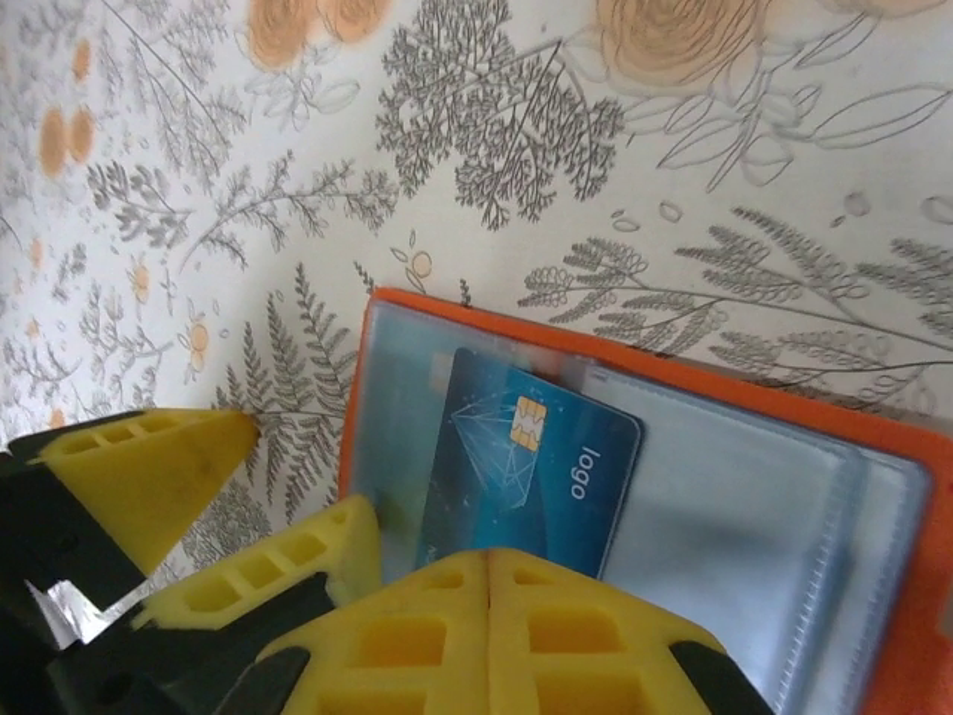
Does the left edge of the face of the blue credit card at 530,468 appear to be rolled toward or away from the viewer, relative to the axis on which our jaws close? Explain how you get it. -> Normal (right, down, forward): x=-0.62, y=0.02, z=-0.78
Line between the fingertips: x=1.00, y=-0.02, z=-0.01
Result: Away from the viewer
